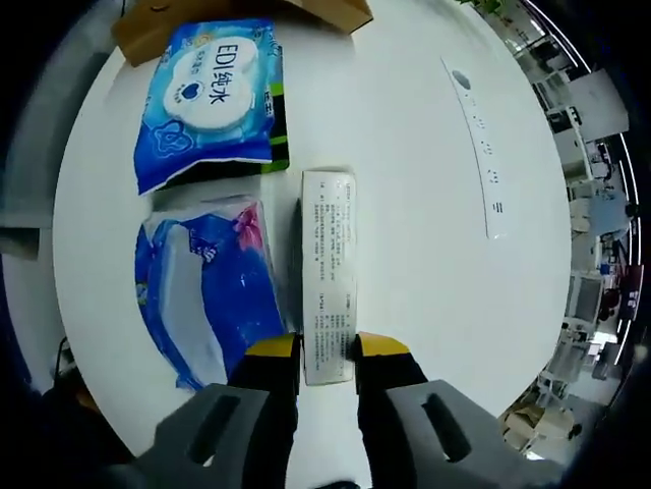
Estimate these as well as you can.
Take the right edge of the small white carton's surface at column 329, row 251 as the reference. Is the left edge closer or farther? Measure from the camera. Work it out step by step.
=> Normal (right, down, forward): (0.13, 0.00, -0.99)
Result: Closer.
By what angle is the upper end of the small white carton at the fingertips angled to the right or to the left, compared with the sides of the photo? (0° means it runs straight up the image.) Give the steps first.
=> Ends: upper column 328, row 170; lower column 328, row 384
Result: 0°.
